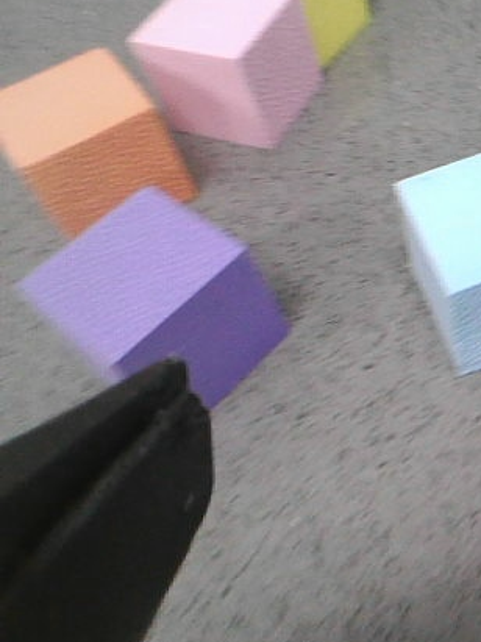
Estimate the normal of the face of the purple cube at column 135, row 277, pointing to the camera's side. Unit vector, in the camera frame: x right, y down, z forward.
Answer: x=-0.32, y=-0.55, z=-0.78
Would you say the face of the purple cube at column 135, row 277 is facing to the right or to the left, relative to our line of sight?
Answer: to the left
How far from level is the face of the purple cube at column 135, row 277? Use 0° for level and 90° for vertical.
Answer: 1°
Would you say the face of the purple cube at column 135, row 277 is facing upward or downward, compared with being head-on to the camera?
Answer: upward
